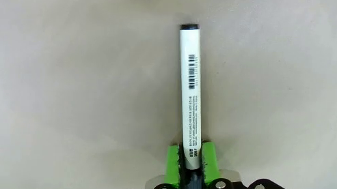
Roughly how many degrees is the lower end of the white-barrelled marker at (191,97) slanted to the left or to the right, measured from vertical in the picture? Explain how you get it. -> Ends: lower (192,169); upper (189,24)
Result: to the right by 1 deg
